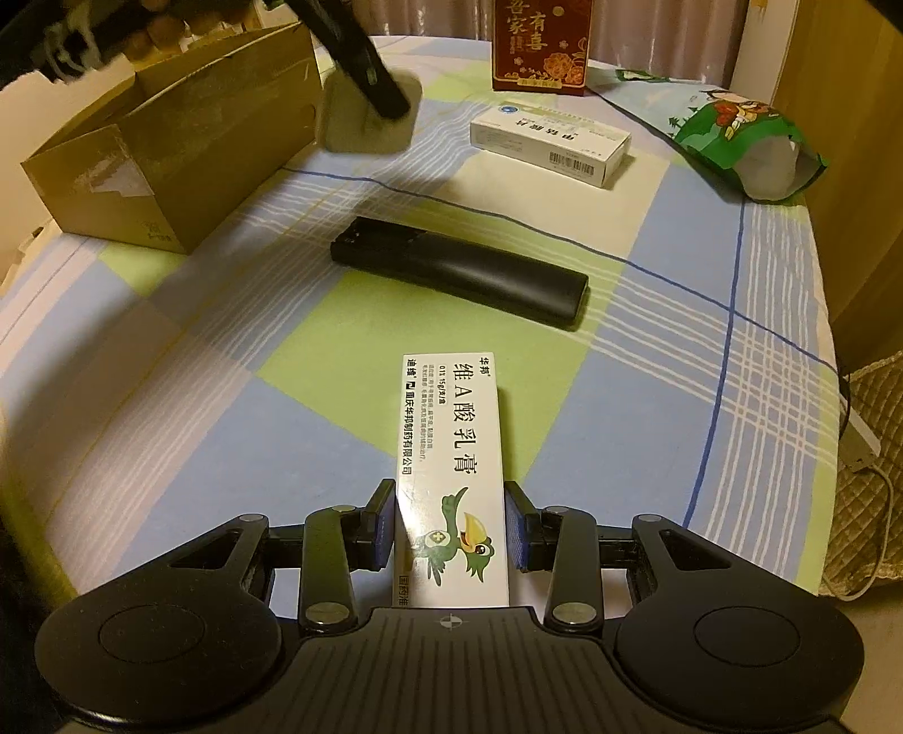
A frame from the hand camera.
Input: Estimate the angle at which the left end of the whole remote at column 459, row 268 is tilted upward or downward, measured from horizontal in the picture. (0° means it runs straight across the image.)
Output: Upward by 16 degrees
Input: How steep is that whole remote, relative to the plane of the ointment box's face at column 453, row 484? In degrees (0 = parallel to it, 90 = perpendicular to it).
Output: 1 degree
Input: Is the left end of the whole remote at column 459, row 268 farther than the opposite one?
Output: Yes
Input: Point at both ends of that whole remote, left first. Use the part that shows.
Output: column 332, row 236 and column 584, row 309
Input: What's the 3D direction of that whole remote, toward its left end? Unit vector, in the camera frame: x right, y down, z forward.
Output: (-0.90, -0.33, 0.26)
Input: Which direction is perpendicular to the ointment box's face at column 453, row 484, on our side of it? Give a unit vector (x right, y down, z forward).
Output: (-0.04, -0.59, -0.81)
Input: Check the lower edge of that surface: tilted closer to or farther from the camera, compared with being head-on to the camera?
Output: Closer to the camera
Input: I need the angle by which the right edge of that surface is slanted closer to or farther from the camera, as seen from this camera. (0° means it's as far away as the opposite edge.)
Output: Closer to the camera by 2 degrees
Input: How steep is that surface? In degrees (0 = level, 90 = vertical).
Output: 3 degrees
